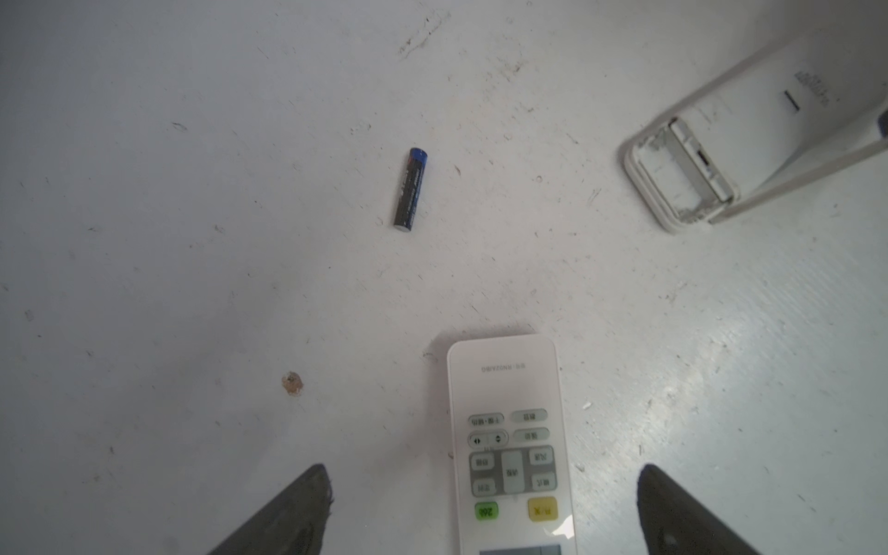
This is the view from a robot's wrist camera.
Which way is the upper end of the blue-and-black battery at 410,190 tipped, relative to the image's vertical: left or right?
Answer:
right
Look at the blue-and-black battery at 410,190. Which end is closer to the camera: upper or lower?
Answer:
the lower end
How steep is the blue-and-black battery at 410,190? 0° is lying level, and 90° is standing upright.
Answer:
2°
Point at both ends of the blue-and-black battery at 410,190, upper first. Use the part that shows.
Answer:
419,148 and 401,230
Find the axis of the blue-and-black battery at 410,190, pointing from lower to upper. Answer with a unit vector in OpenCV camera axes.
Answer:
(0.22, -0.97, 0.12)
